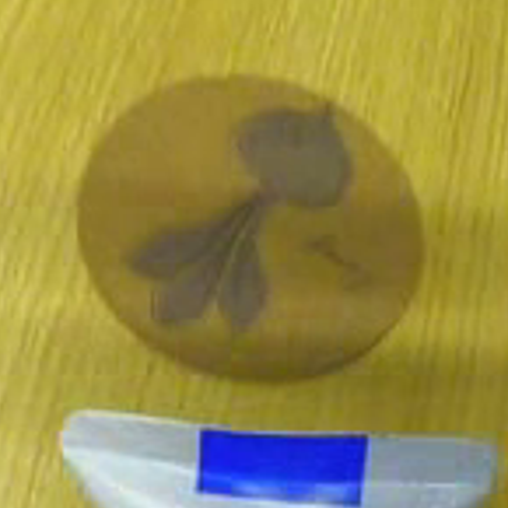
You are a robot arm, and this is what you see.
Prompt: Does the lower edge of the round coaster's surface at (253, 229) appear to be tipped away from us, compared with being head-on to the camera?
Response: No

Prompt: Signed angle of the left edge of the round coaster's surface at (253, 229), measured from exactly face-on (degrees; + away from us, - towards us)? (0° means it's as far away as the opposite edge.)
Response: -11

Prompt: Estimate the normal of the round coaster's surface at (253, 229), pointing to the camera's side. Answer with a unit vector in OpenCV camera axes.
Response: (0.17, -0.46, -0.87)

